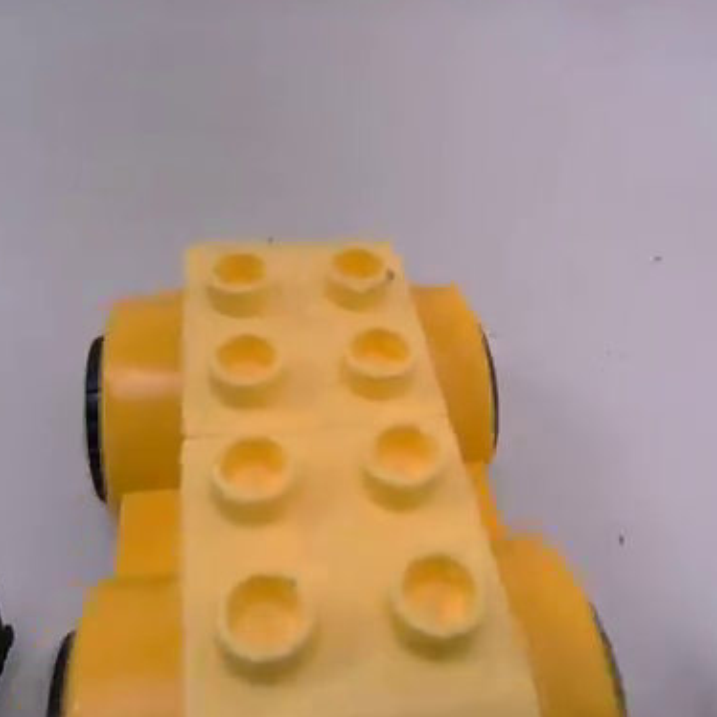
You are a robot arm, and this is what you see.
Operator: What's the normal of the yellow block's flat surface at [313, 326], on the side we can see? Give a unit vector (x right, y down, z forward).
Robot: [0.06, -0.68, -0.73]
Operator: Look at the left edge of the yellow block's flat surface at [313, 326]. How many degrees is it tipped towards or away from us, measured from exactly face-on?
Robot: 1° towards us
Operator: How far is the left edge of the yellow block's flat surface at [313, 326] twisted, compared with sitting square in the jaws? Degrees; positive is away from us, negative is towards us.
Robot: -4
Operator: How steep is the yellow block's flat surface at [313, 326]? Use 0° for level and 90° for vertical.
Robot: 1°
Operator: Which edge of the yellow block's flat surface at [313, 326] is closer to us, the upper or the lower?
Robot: the lower edge
